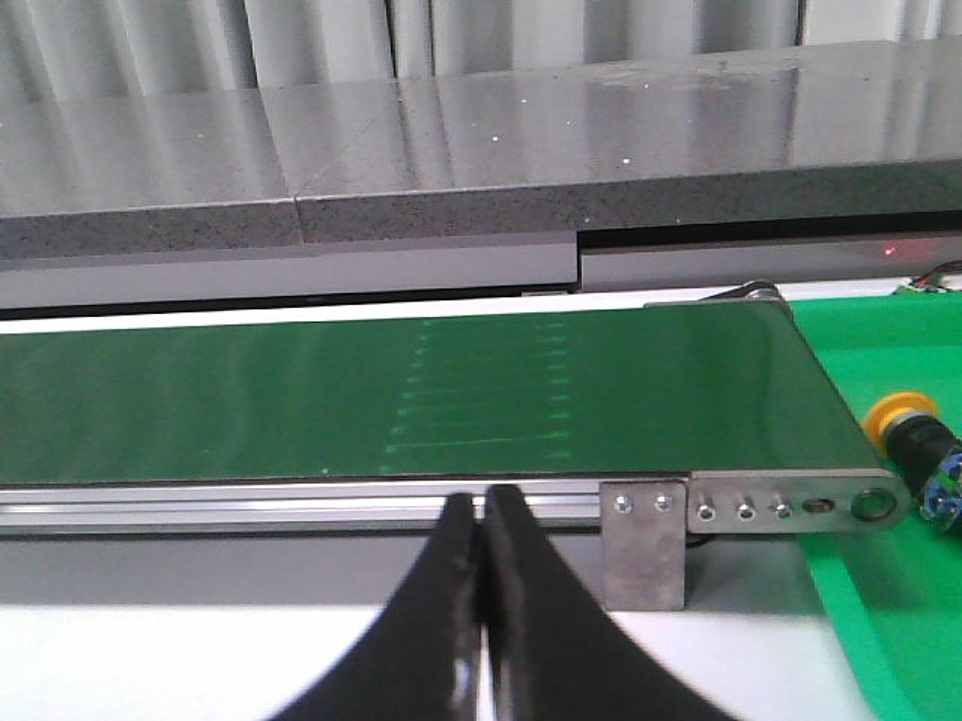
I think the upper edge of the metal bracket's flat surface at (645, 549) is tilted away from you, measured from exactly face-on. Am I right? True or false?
false
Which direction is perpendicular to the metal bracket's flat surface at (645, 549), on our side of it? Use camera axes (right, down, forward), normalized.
x=-0.12, y=0.46, z=-0.88
